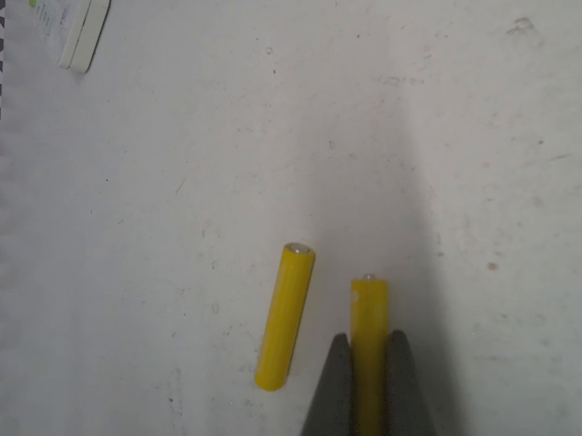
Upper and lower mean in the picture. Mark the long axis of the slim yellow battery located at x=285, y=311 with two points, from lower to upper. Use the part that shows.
x=268, y=390 and x=299, y=243
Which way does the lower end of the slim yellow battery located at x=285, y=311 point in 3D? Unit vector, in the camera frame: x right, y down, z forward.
[-0.21, 0.95, 0.23]
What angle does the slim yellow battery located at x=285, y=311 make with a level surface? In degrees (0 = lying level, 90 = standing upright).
1°.
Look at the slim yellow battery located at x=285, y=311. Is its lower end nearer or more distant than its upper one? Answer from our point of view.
More distant.
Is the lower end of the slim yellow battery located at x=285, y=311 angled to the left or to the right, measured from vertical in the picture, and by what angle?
Left by 12°.
